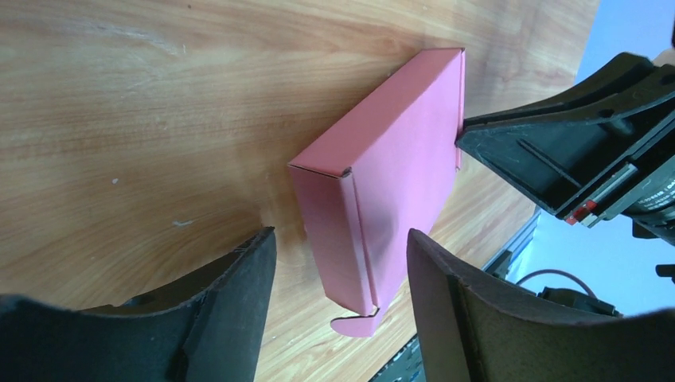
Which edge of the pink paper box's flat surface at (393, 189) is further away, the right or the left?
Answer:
Right
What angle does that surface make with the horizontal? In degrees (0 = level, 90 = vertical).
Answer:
9 degrees
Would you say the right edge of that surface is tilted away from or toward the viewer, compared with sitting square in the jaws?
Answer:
Away
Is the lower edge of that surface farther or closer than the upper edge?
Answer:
Farther
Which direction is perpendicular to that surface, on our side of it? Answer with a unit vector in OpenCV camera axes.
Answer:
[0.82, 0.20, -0.54]
